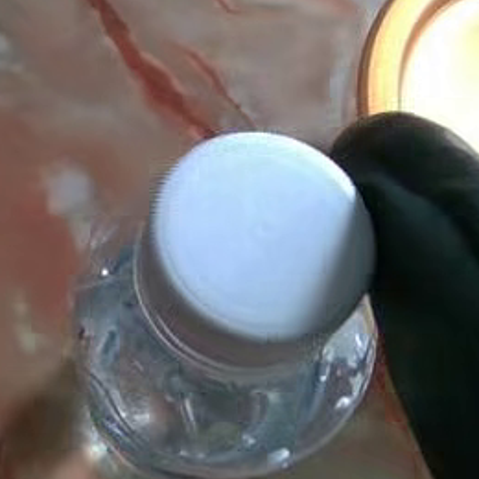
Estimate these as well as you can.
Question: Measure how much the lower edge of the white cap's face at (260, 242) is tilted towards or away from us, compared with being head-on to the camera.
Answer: 18° towards.

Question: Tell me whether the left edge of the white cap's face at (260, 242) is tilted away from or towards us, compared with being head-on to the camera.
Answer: Towards.

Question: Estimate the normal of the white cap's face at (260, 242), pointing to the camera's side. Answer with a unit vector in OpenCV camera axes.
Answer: (0.15, -0.30, -0.94)

